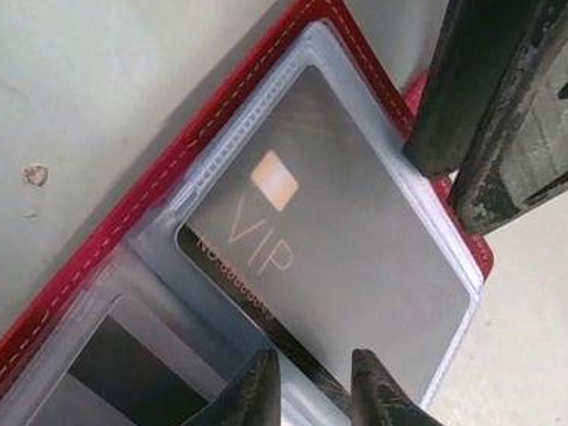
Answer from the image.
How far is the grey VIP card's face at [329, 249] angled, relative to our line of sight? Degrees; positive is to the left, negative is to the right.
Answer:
-43
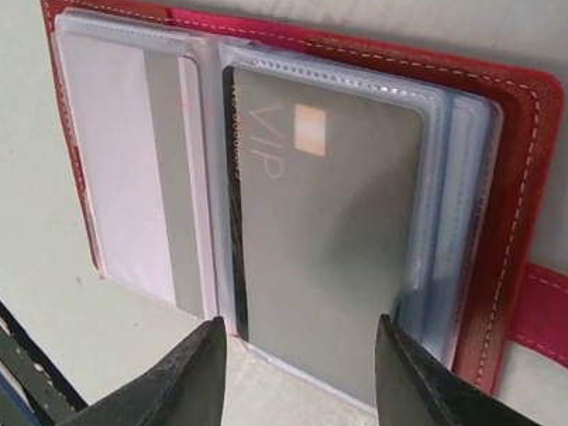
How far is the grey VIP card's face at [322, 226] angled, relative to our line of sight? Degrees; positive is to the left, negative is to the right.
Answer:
38
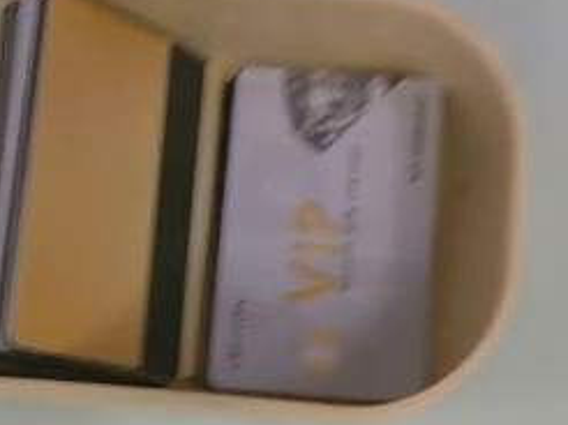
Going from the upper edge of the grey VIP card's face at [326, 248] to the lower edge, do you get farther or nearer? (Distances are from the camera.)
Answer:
Nearer.
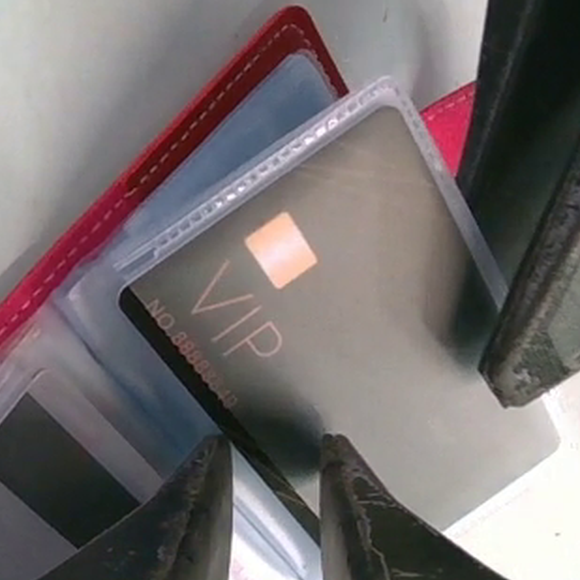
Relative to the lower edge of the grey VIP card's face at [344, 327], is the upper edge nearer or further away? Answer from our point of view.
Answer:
Nearer.
